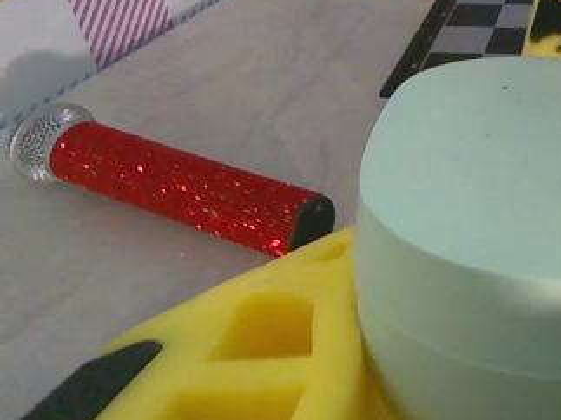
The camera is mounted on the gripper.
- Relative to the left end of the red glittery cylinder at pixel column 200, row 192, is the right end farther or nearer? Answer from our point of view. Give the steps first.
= Ends: right column 329, row 235; left column 55, row 143
Axis, left to right (right, down, forward): (0.76, 0.29, -0.58)
Result: Nearer.
